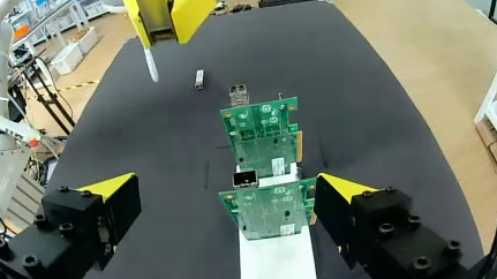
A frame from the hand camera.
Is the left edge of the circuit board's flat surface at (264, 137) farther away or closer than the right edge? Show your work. Normal (right, down, forward): x=0.09, y=0.76, z=-0.64
Result: Closer.
